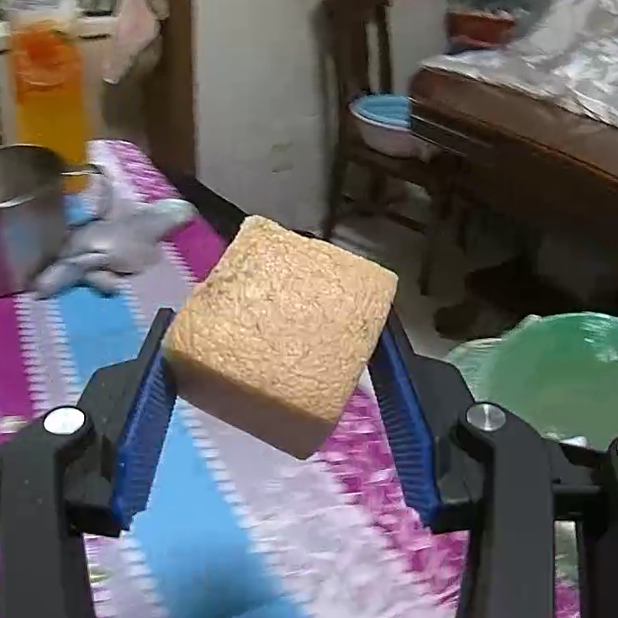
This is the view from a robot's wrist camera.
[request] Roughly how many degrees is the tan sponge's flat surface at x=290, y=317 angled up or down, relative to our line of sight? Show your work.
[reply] Normal (right, down, forward): [0.16, -0.41, -0.90]
Result: 23° up
